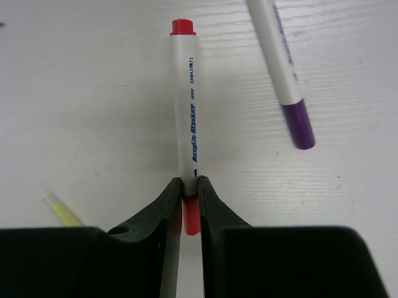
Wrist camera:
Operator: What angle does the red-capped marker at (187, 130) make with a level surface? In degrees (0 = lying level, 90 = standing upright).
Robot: 4 deg.
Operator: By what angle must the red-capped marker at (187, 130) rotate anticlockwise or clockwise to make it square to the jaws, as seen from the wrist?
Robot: Turn it clockwise by 1 deg.
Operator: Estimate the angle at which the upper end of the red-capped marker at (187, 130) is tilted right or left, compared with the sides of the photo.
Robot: Left by 2 deg.
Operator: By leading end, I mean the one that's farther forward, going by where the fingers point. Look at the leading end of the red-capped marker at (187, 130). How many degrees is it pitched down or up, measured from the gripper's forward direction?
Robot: Up by 56 deg.
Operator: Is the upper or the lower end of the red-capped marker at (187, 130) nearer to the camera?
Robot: Upper.
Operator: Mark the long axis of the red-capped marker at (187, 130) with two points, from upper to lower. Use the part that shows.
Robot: (182, 18) and (191, 235)
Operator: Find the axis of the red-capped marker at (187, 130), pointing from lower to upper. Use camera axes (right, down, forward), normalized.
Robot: [-0.03, -0.96, -0.26]
